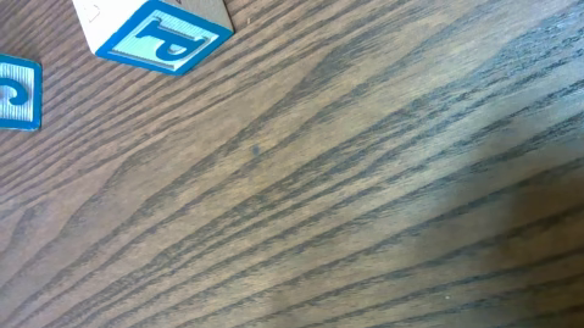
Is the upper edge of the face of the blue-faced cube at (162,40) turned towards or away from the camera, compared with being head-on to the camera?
Towards.
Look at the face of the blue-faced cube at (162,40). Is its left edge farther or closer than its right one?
Closer.
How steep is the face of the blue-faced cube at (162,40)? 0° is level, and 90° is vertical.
90°.
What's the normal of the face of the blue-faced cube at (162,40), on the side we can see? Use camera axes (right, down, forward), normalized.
x=0.34, y=0.91, z=-0.26
